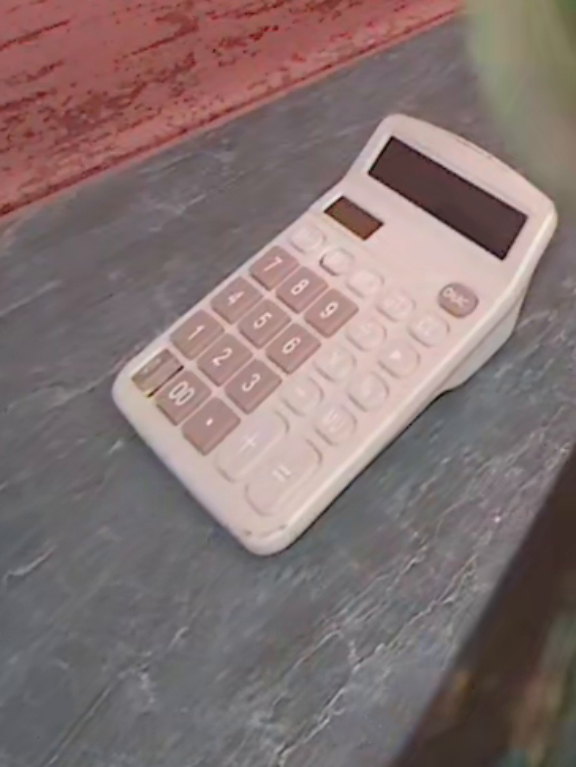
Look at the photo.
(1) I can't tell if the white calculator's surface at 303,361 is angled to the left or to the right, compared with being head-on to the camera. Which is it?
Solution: left
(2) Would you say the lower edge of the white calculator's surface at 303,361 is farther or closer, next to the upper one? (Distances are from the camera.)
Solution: closer
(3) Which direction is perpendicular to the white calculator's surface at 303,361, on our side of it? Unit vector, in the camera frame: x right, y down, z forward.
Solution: x=-0.41, y=-0.58, z=-0.70
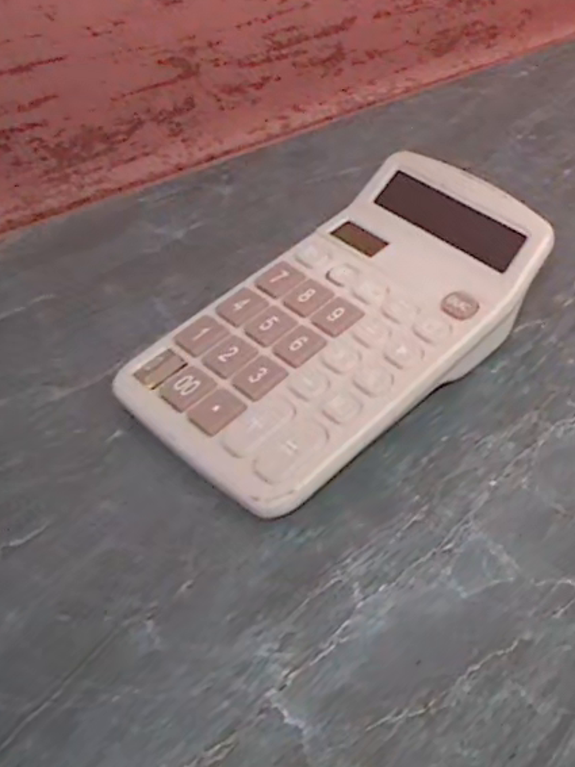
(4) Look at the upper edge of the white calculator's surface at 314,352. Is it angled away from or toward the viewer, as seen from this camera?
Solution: away
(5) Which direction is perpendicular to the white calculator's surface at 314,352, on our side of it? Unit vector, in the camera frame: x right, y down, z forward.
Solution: x=-0.36, y=-0.64, z=-0.68
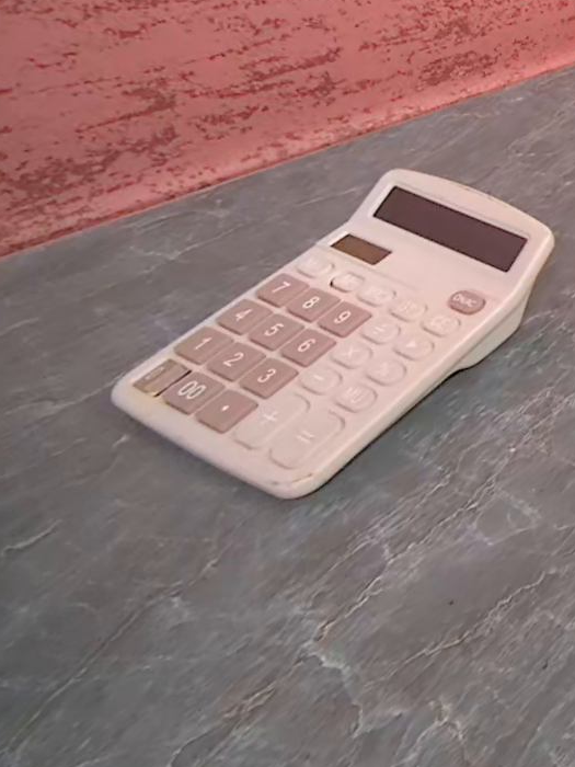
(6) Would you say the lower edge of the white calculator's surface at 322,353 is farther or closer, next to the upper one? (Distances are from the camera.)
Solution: closer
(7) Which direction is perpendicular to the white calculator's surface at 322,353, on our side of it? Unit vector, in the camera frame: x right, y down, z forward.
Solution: x=-0.46, y=-0.61, z=-0.65
